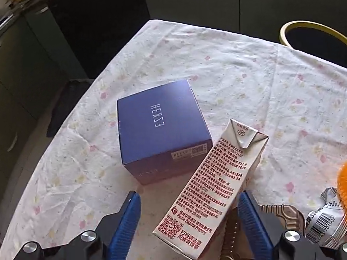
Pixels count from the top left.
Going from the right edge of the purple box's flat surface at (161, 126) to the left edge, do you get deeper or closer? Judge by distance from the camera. Deeper
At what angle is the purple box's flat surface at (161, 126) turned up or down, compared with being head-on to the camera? Up by 35 degrees
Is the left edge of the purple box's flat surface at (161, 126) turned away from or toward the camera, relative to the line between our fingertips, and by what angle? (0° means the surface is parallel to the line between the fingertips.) Away from the camera by 8 degrees
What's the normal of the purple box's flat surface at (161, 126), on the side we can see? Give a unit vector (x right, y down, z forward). x=-0.17, y=-0.54, z=-0.82
